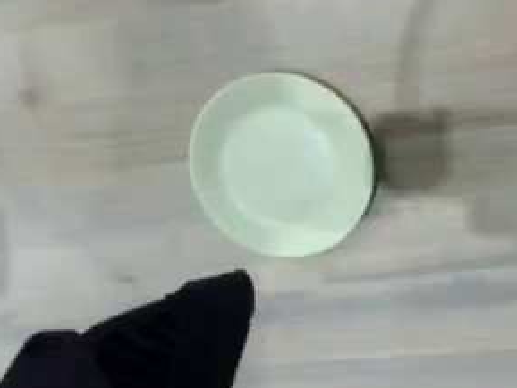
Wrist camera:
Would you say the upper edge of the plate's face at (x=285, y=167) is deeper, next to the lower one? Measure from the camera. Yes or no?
no
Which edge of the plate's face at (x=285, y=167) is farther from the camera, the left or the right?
the left edge
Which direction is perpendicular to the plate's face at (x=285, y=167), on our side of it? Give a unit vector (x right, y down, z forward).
x=-0.34, y=0.24, z=-0.91
